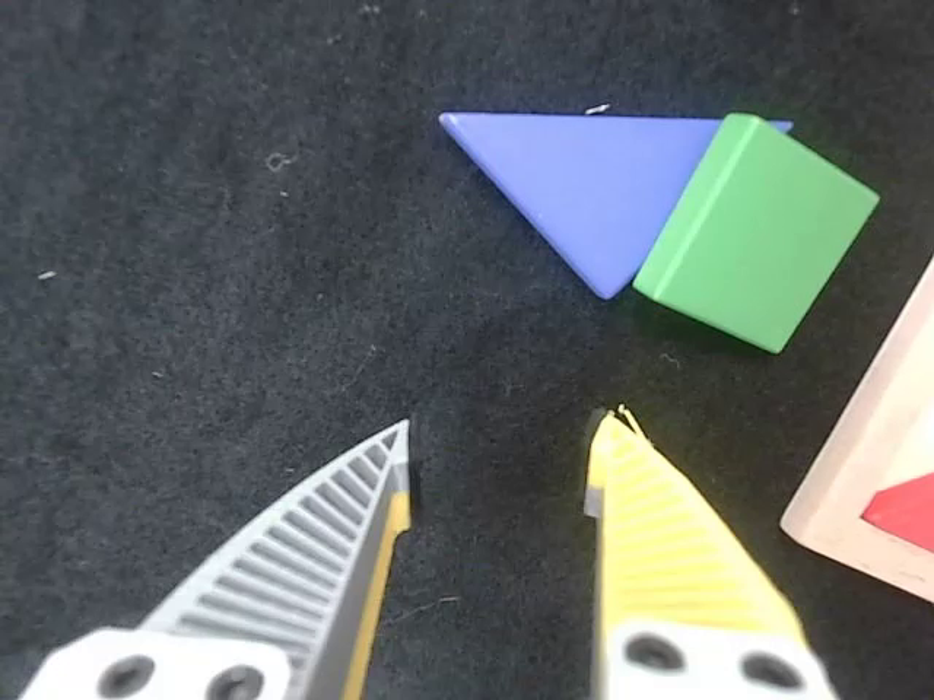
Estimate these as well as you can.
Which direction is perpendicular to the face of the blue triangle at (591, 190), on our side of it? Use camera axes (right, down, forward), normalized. x=0.02, y=0.22, z=-0.97
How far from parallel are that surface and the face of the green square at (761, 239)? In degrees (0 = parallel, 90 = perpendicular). 7°
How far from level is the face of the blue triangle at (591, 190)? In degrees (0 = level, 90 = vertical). 1°
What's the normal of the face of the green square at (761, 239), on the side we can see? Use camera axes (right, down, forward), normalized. x=0.10, y=0.30, z=-0.95
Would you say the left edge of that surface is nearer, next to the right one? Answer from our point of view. Yes
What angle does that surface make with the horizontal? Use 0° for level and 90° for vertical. 6°
